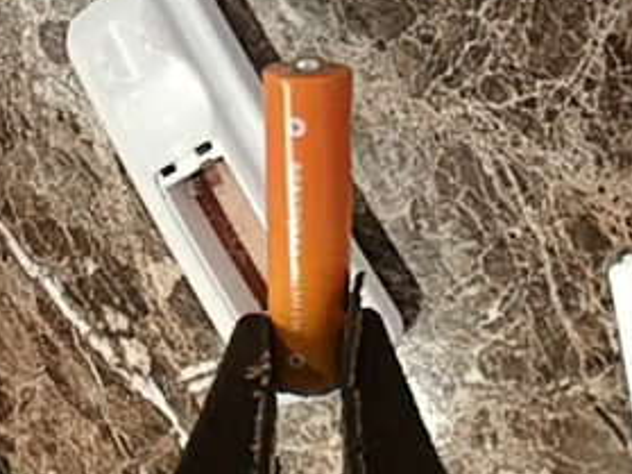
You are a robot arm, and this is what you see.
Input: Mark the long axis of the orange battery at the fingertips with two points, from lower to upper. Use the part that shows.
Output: x=306, y=391 and x=310, y=60
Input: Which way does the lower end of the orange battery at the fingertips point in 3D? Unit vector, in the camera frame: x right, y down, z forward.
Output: x=-0.01, y=0.94, z=0.34
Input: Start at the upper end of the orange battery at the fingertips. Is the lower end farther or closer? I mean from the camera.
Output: Farther.
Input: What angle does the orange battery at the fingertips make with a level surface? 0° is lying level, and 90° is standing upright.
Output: 2 degrees.
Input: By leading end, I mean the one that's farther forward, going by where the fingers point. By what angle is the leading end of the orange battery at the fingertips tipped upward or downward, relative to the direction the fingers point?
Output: 63 degrees upward.
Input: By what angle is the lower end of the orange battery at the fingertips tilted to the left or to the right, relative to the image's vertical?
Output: 1 degree to the left.
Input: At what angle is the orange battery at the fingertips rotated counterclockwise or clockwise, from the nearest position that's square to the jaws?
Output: 1 degree clockwise.
